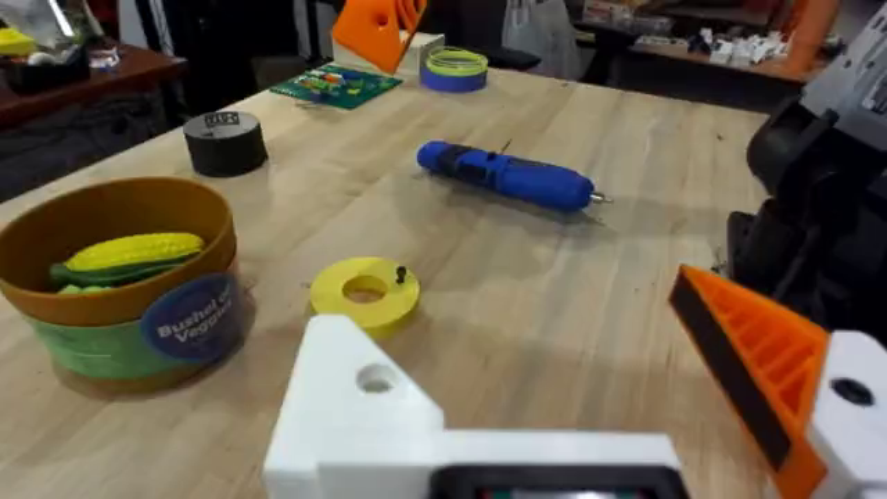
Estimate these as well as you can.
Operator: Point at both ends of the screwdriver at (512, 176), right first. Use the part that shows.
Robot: (610, 202) and (418, 152)
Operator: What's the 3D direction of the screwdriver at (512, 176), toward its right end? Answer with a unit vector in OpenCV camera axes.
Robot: [0.87, 0.30, -0.39]
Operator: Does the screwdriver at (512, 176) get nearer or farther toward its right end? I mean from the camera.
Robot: nearer
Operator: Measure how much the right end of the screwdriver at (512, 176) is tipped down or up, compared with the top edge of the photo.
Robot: 15° down
